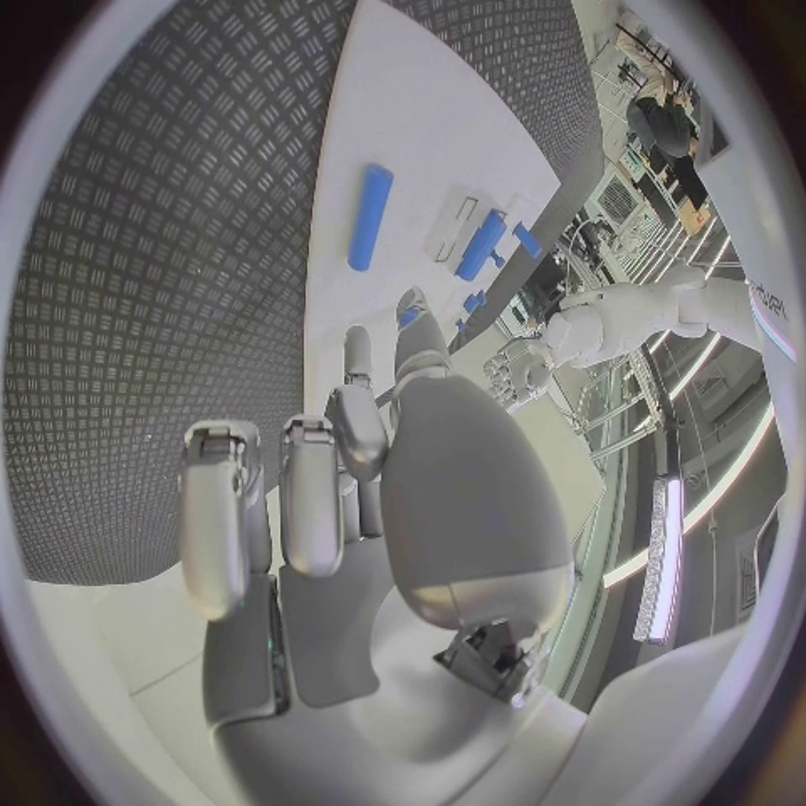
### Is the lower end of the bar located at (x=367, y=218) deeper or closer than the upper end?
Deeper.

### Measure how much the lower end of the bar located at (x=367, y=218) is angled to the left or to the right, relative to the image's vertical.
14 deg to the left.

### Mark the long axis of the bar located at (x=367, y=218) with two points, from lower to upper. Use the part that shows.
(x=356, y=270) and (x=381, y=166)

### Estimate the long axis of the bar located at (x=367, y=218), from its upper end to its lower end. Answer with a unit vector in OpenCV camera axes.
x=-0.35, y=0.48, z=0.80

